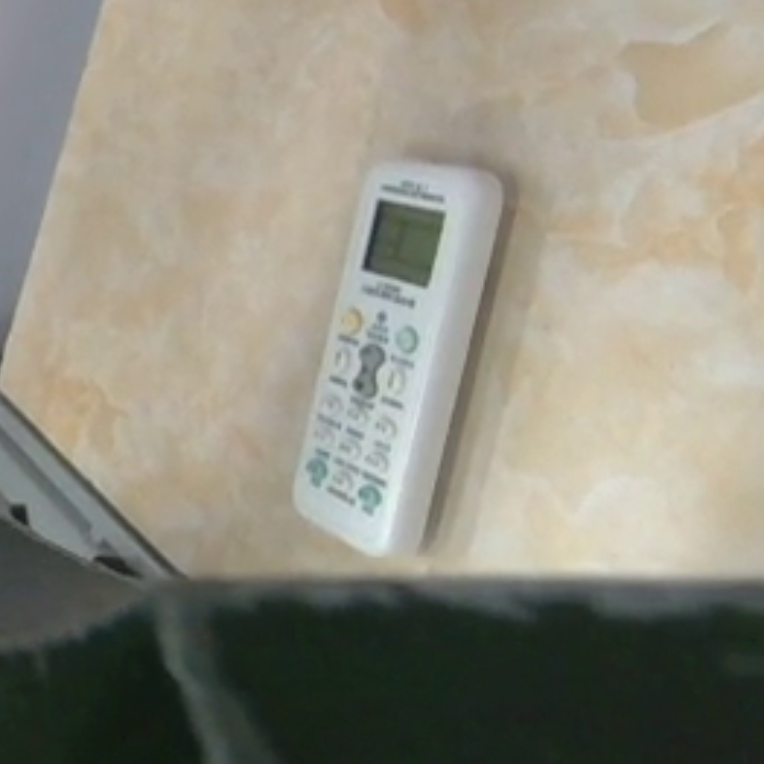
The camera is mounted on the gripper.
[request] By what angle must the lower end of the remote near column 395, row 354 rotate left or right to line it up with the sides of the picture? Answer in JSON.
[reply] {"turn": "right", "degrees": 15}
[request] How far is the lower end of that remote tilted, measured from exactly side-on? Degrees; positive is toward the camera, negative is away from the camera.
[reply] -7
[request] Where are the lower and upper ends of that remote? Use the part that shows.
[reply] column 345, row 545 and column 445, row 164
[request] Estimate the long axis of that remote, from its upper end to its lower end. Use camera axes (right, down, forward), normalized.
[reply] x=-0.26, y=0.96, z=0.14
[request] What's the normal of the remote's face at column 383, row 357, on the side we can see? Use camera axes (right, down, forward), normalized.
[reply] x=-0.72, y=-0.09, z=-0.69
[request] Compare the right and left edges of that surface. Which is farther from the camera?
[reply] left
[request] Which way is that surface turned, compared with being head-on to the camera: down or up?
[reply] up
